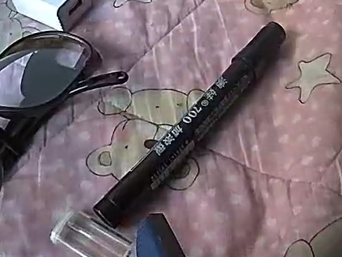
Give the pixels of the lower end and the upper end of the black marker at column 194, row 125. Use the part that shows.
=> column 101, row 220 and column 280, row 25
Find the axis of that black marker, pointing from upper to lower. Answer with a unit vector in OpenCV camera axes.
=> x=-0.66, y=0.68, z=-0.33
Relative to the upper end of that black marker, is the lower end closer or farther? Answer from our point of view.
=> closer
